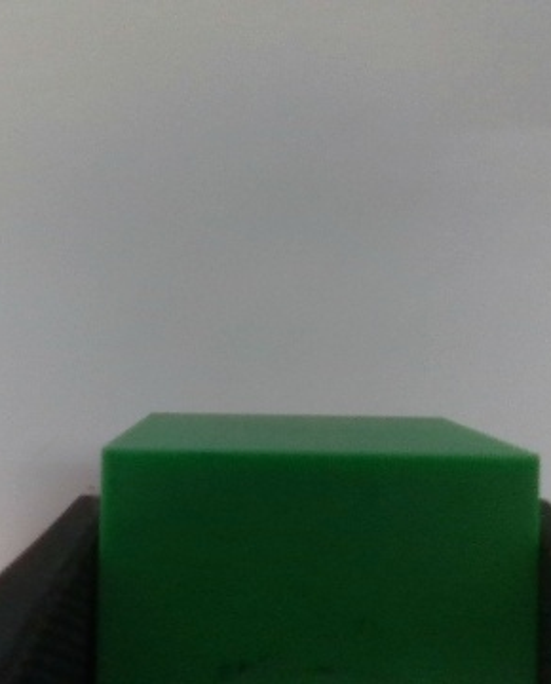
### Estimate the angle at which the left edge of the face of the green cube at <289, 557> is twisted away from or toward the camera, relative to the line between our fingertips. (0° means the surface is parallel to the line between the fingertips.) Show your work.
Normal (right, down, forward): [0.01, -0.15, -0.99]
Line between the fingertips: [1.00, 0.01, 0.02]
Result: 0°

